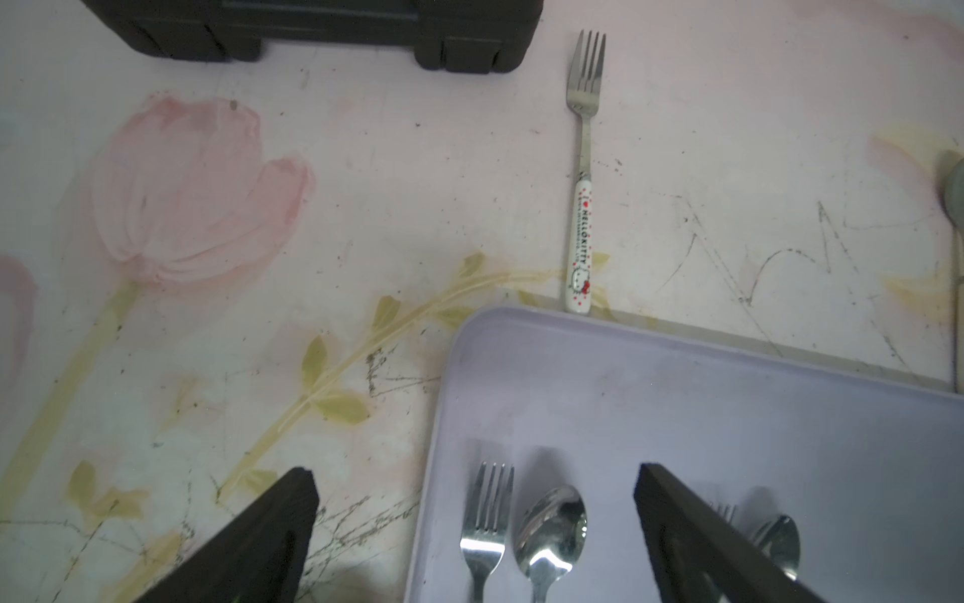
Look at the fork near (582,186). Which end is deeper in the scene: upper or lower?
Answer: upper
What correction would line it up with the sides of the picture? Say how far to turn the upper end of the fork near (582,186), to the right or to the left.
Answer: turn it left by 2°
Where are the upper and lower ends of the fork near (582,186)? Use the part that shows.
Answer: (587,30) and (578,314)
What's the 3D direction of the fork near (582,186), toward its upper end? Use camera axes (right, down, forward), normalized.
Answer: (0.11, -0.96, 0.25)
